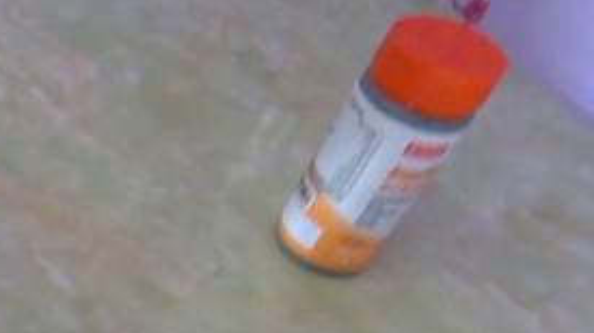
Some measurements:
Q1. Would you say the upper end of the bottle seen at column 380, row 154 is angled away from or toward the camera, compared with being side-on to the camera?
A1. toward

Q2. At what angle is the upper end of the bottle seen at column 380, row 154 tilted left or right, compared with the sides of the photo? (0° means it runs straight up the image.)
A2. 33° right

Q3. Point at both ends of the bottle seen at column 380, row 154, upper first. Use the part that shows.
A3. column 466, row 23 and column 308, row 264

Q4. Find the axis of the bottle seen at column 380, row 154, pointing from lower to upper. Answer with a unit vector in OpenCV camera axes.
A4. [0.41, -0.80, -0.44]

